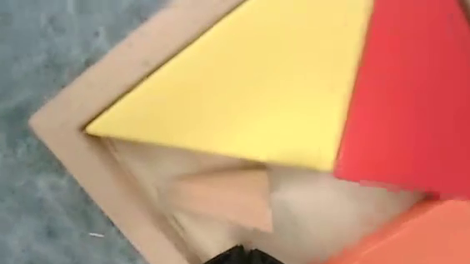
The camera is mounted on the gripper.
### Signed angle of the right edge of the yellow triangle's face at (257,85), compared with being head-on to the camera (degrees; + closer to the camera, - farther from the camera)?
2

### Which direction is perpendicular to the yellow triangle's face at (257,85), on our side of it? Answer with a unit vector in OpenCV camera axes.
(-0.10, 0.09, -0.99)

